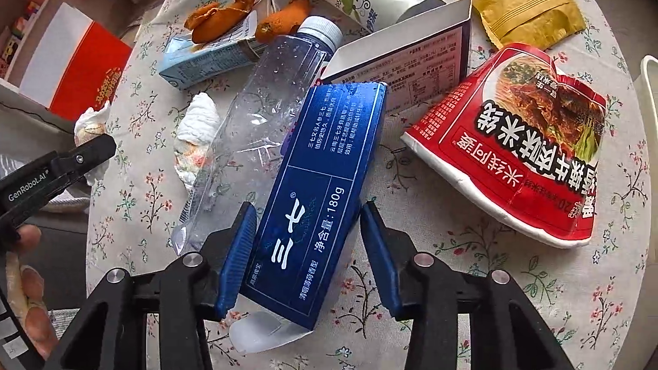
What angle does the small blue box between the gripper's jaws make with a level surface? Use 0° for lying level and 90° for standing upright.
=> 4 degrees
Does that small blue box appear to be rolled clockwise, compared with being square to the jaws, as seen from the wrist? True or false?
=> true
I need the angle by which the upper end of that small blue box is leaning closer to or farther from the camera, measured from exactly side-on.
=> 6 degrees farther from the camera
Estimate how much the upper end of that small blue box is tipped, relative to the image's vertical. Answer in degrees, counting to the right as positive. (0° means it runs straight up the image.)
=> 18
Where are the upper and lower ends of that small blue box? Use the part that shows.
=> (350,73) and (273,318)
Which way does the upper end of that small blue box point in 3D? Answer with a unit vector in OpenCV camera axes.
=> [0.28, -0.95, 0.14]
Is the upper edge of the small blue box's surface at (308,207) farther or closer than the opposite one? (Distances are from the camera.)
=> farther
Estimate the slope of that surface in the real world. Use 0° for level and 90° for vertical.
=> 6 degrees
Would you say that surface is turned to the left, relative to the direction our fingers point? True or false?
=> true
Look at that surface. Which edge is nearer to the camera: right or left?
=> the right edge
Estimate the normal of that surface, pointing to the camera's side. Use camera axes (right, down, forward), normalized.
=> [-0.31, -0.23, -0.92]
